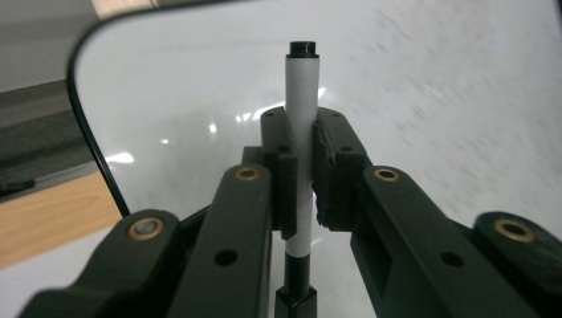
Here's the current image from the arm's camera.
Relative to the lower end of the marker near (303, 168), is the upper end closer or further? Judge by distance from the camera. closer
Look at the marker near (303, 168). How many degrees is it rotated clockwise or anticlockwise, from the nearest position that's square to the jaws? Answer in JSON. {"direction": "anticlockwise", "degrees": 1}
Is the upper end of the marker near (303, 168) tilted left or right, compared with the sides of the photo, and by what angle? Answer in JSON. {"direction": "none", "degrees": 0}
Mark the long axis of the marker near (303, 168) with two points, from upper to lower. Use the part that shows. (304, 41) and (302, 299)
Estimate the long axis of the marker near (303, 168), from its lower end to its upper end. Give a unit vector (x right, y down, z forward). [-0.01, -0.98, -0.22]
